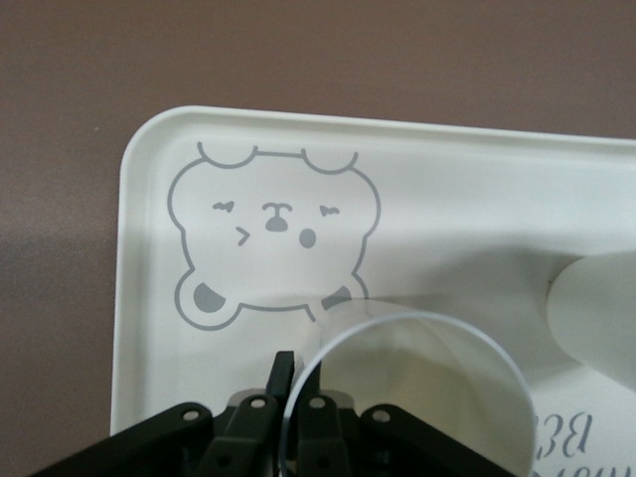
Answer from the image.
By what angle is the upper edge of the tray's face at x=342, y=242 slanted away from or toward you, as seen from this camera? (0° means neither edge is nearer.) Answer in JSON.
{"direction": "none", "degrees": 0}
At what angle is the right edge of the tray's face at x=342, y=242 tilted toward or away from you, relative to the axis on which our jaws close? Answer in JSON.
{"direction": "away", "degrees": 7}
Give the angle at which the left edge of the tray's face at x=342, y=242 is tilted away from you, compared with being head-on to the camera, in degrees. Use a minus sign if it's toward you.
-10
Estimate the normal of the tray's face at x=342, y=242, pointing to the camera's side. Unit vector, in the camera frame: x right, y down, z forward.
x=0.11, y=-0.01, z=-0.99
